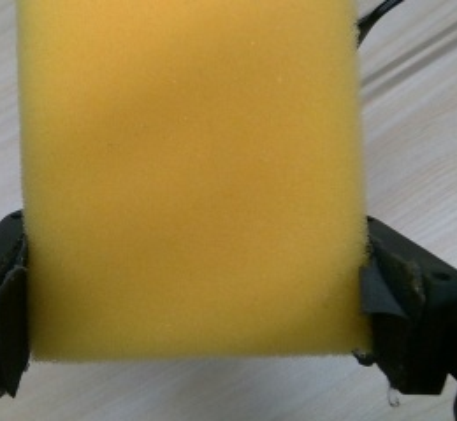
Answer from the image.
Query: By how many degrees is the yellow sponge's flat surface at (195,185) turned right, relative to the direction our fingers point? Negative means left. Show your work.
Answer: Normal (right, down, forward): (0.16, -0.03, -0.99)
Fingers: (-0.18, -0.32, 0.93)
Result: -2
